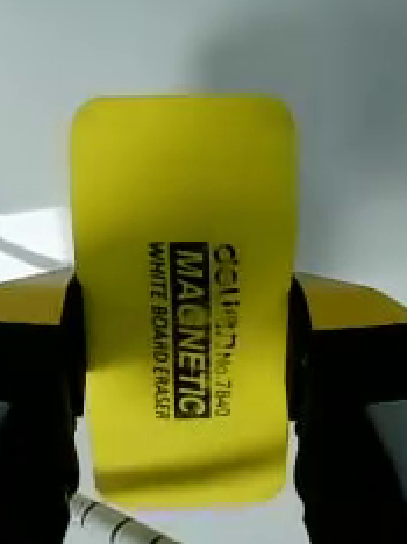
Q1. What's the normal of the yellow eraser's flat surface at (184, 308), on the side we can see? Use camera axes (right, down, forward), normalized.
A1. (0.08, 0.26, -0.96)

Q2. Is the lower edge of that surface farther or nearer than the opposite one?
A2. Farther

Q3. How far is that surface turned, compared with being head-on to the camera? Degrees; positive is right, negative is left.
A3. 3

